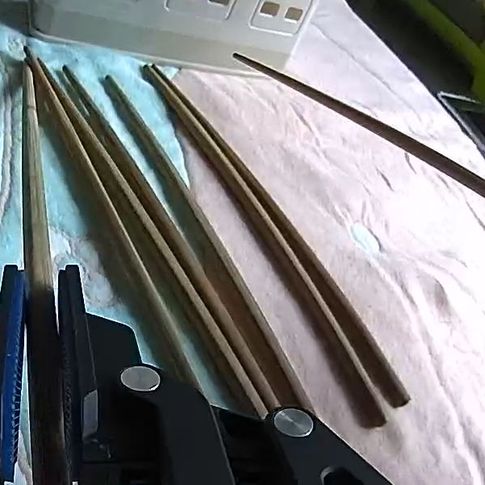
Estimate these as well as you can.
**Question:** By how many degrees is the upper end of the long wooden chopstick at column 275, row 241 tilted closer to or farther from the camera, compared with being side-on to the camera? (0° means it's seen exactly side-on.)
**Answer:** 19 deg farther.

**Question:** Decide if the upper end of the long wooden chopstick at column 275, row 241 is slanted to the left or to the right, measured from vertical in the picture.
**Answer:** Left.

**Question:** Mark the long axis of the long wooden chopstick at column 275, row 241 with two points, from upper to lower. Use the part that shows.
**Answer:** column 146, row 67 and column 385, row 422

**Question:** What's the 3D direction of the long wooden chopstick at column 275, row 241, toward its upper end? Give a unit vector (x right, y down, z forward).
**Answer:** (-0.53, -0.79, 0.30)

